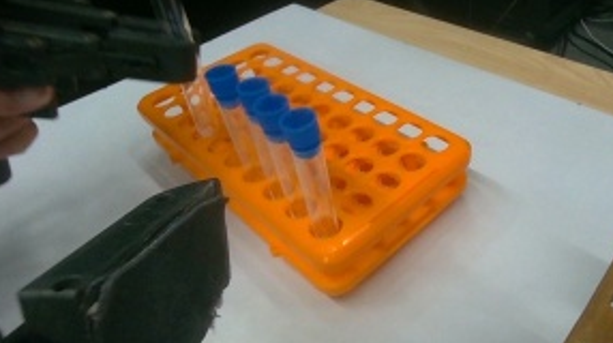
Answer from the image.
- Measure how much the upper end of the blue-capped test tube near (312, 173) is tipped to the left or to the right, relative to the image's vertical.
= 13 deg to the left
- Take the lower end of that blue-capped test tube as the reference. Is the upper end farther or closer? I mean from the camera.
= closer
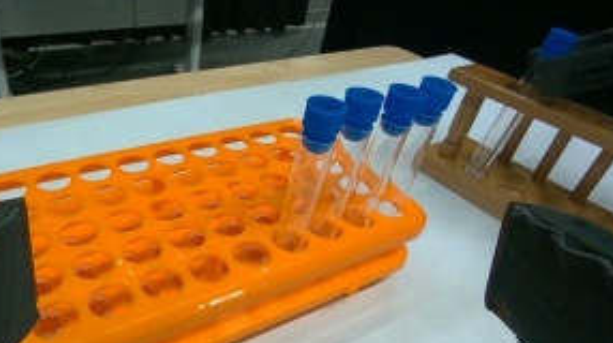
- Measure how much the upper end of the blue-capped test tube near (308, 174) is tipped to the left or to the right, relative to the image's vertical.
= 16 deg to the right
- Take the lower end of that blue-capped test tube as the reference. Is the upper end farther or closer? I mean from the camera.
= closer
